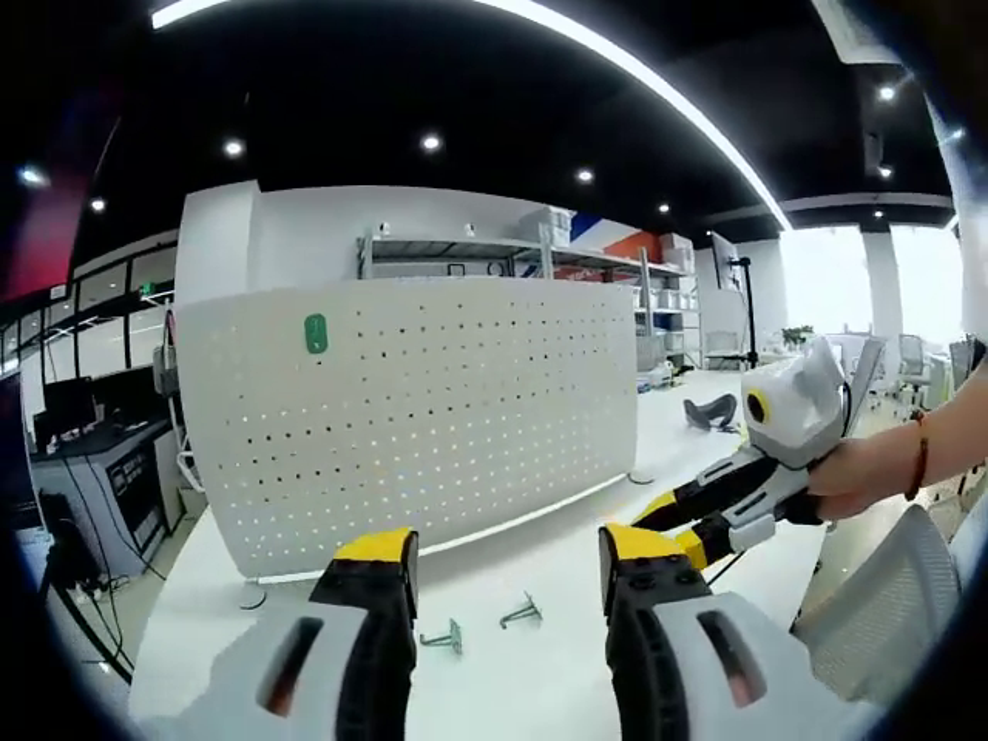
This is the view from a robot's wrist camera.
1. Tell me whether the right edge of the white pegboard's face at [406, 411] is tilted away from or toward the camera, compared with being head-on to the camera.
away from the camera
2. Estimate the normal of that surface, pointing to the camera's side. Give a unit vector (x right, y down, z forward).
x=0.46, y=0.06, z=-0.88
